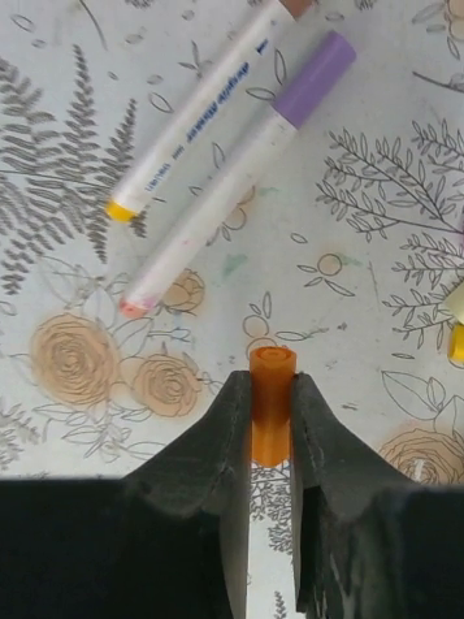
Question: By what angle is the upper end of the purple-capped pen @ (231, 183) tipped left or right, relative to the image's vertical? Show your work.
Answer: Ends: upper (347, 42); lower (124, 314)
Result: 39° right

